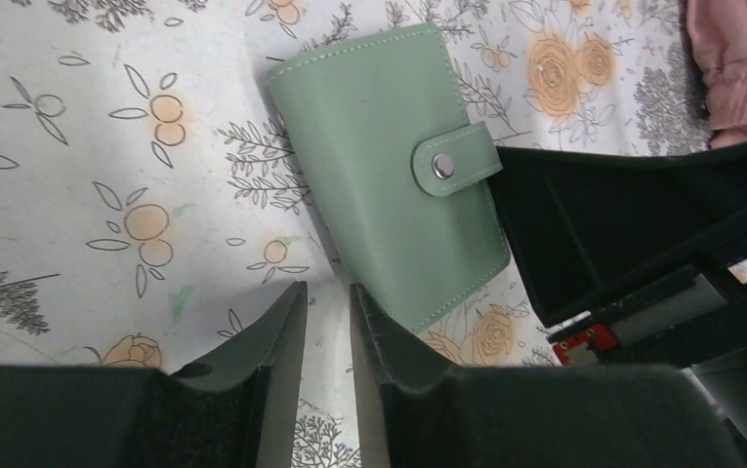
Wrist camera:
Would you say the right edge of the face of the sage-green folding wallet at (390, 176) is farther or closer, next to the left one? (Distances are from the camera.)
Farther.
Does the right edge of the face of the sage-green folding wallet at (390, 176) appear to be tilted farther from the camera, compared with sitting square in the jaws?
Yes.
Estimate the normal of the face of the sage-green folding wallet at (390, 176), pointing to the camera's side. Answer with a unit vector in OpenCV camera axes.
[0.55, -0.04, -0.83]
